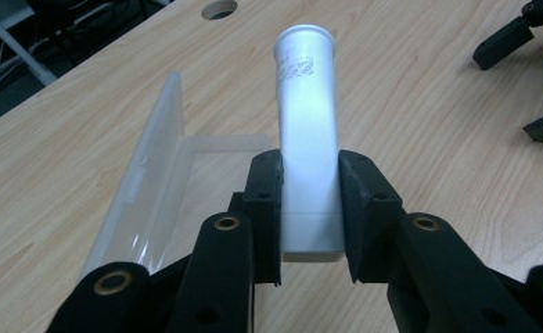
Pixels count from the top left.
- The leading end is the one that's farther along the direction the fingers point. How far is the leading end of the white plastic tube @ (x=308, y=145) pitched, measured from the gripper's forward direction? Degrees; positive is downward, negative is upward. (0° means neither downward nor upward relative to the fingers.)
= -53
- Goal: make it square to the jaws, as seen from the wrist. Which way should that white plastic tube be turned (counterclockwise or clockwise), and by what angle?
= turn it 2 degrees clockwise
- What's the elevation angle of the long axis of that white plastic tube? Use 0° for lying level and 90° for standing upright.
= 14 degrees
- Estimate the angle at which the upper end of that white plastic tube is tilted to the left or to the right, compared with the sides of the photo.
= 4 degrees to the left
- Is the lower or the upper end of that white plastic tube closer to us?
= the lower end
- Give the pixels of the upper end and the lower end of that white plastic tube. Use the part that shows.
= (x=300, y=25) and (x=315, y=261)
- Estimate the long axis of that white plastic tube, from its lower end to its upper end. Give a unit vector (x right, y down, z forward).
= x=-0.02, y=-0.94, z=0.33
